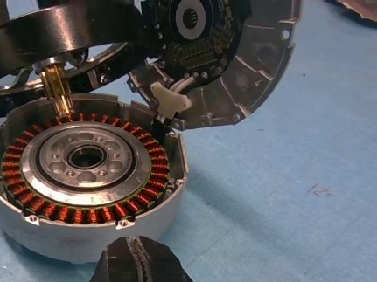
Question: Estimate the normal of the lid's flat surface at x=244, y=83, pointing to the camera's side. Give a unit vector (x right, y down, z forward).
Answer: [-0.72, 0.24, -0.65]

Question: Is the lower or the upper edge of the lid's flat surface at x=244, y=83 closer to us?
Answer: Upper.

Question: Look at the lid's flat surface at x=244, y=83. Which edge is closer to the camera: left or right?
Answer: Right.

